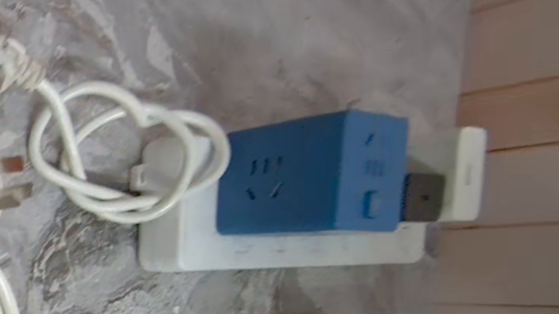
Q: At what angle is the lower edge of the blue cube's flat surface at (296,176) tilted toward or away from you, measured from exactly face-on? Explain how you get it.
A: Normal (right, down, forward): (-0.46, -0.12, -0.88)
Result: Toward by 6°
